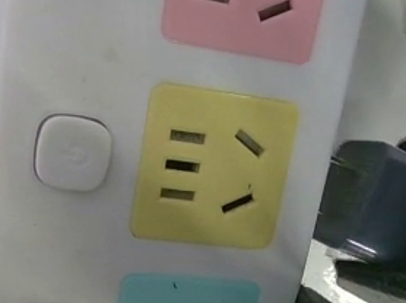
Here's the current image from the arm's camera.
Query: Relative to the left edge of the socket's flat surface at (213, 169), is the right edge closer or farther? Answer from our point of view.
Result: farther
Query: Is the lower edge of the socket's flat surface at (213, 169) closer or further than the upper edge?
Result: further
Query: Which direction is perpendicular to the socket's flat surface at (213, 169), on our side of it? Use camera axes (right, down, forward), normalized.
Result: (0.29, 0.10, -0.95)
